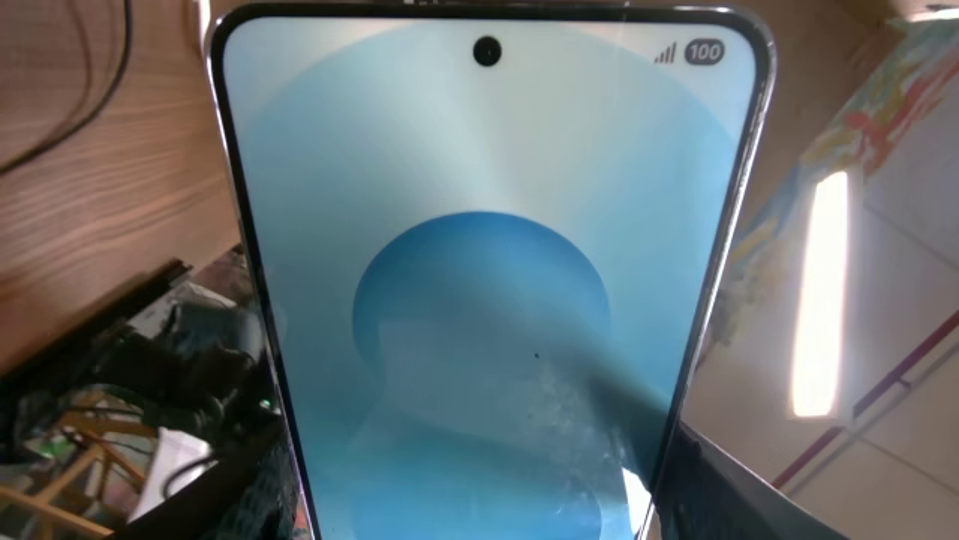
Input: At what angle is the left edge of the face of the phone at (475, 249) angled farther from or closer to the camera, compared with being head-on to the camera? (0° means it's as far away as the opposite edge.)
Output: farther from the camera by 3 deg
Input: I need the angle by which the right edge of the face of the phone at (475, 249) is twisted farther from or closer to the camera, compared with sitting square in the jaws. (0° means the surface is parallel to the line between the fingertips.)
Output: closer to the camera by 2 deg
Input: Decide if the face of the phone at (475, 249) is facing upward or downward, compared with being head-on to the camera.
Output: downward
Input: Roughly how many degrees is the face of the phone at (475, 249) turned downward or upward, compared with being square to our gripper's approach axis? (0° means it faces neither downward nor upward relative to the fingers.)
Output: upward by 3 deg
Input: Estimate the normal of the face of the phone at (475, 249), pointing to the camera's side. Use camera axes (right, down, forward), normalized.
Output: (-0.03, 0.39, -0.92)
